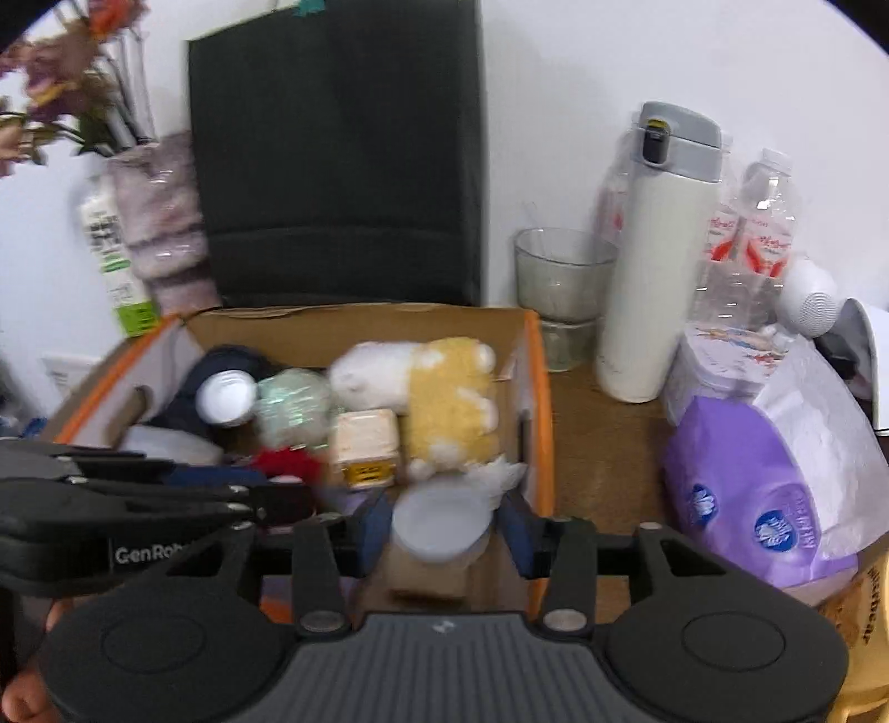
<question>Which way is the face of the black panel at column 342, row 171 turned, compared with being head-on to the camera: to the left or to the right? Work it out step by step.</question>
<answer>Normal (right, down, forward): (-0.25, 0.55, -0.80)
Result: to the left</answer>
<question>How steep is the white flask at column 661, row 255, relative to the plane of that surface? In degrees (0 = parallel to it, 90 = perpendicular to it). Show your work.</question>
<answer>Ends: upper column 687, row 108; lower column 618, row 400
Axis, lower to upper (right, down, forward): (-0.03, -0.77, -0.63)
Other normal: (-0.25, 0.55, -0.80)
Result: 5 degrees</answer>
